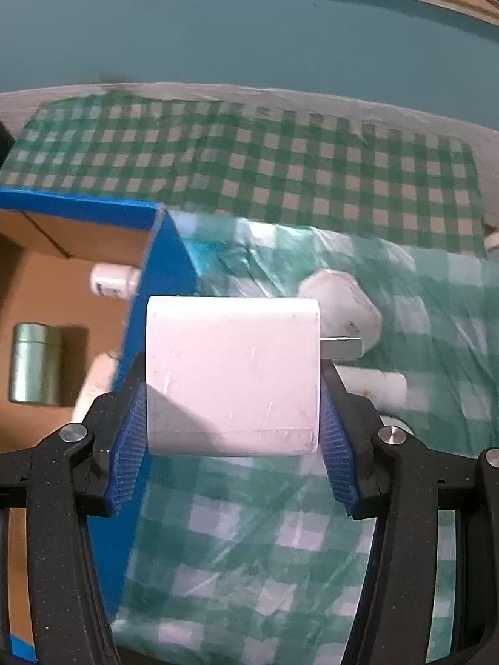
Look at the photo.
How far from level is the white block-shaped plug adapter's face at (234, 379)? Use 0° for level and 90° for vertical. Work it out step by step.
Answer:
Normal (right, down, forward): [0.05, -0.04, -1.00]
Up: [-0.06, -0.23, -0.97]
Result: 13 degrees
